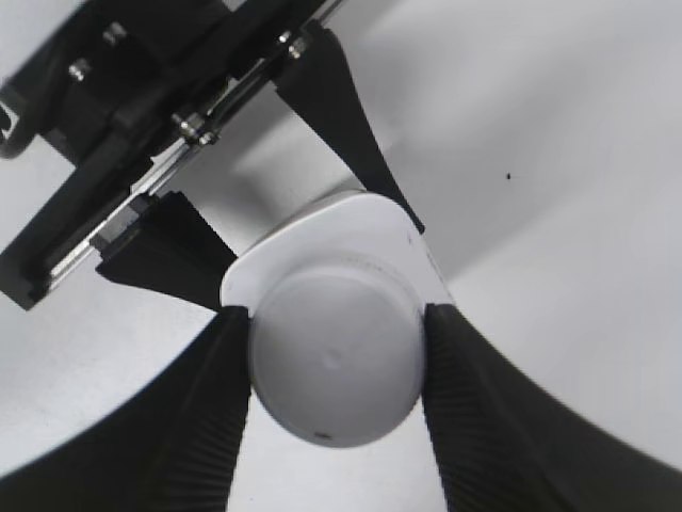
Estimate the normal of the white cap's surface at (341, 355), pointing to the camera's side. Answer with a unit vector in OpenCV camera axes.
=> x=-0.10, y=0.00, z=-1.00
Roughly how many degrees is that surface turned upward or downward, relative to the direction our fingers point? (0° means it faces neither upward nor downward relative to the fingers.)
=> upward by 27°
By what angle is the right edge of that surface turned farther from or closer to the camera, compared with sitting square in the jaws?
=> closer to the camera by 7°
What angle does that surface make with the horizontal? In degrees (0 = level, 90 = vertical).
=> 8°
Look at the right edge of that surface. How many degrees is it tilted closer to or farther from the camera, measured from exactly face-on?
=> closer to the camera by 6°
